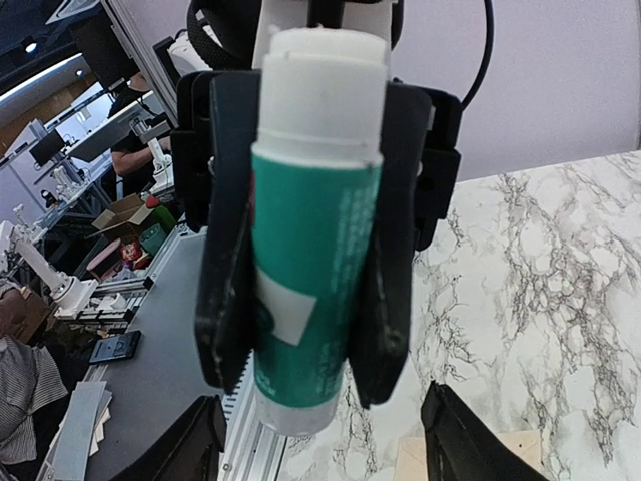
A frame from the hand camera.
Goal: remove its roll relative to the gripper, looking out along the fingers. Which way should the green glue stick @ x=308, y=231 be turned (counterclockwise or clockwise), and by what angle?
turn it 4° CCW
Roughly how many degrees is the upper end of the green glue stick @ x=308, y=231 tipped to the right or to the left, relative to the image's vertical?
3° right
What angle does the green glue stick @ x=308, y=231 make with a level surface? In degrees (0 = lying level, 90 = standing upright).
61°
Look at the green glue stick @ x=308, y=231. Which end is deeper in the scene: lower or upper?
lower
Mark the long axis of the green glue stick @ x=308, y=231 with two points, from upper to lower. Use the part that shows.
x=320, y=28 and x=296, y=435
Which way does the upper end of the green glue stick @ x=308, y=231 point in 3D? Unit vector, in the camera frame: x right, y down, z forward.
x=0.07, y=-0.91, z=-0.41
